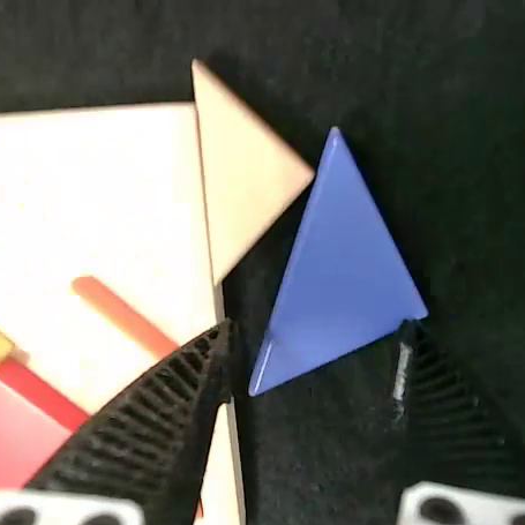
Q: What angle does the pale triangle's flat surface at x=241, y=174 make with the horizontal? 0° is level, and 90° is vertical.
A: 3 deg.
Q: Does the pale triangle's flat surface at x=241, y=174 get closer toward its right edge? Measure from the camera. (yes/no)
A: Yes.
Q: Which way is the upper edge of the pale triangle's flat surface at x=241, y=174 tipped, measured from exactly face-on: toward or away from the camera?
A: Toward.
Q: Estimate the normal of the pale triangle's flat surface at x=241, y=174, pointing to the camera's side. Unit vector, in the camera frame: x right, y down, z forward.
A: [-0.13, 0.33, -0.93]
